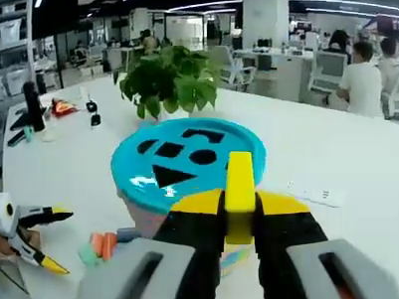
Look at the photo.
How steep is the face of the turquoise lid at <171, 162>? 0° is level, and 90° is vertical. 1 degree
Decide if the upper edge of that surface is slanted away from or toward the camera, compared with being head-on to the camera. Away from the camera
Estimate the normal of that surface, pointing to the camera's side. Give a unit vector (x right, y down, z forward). x=-0.05, y=-0.83, z=-0.55
